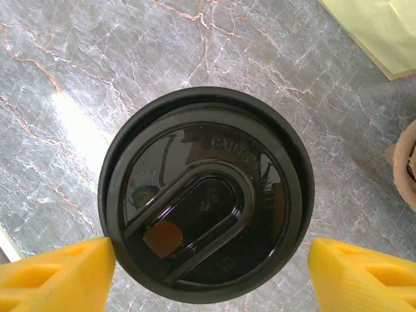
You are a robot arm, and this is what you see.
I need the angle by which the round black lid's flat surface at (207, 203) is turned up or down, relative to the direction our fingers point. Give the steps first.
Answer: Normal (right, down, forward): (-0.01, 0.13, -0.99)
Fingers: (0.01, -0.44, 0.90)
Result: 19° up
